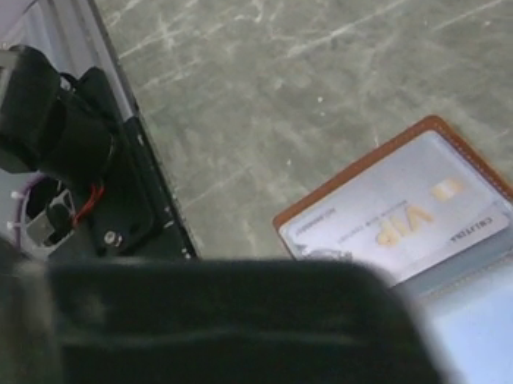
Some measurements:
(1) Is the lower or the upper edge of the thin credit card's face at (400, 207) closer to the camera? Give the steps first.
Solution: Normal (right, down, forward): x=-0.54, y=-0.31, z=-0.78
Result: lower
